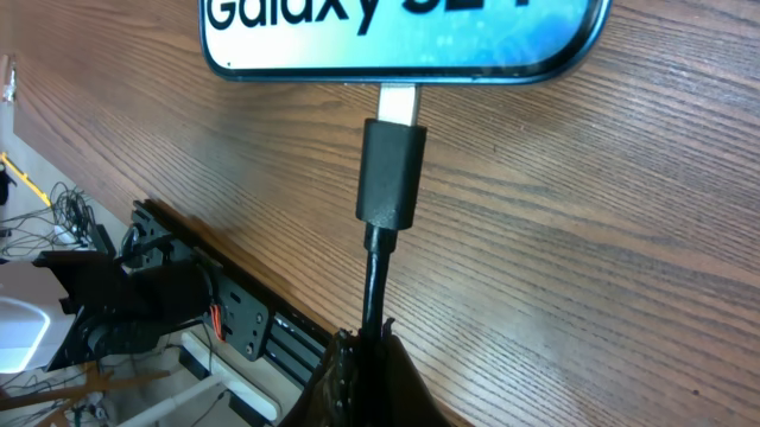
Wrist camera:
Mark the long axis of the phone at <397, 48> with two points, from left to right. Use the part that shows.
<202, 48> and <600, 50>
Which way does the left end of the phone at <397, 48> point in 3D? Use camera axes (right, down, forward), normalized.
(-0.88, -0.20, 0.44)
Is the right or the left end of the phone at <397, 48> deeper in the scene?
Left.
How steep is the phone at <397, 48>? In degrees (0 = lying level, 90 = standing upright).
1°.
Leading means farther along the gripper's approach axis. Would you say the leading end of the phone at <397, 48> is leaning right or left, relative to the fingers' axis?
Left.
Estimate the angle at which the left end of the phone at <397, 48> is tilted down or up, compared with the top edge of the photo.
0°.
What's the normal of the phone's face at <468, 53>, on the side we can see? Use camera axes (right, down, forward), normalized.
(-0.50, 0.30, -0.81)
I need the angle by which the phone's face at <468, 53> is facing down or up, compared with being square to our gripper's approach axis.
Up by 4°.
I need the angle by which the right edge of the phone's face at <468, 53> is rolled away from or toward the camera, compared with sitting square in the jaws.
Toward by 30°.
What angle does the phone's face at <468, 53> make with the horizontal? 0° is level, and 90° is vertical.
10°.
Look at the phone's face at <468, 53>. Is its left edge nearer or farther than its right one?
Farther.
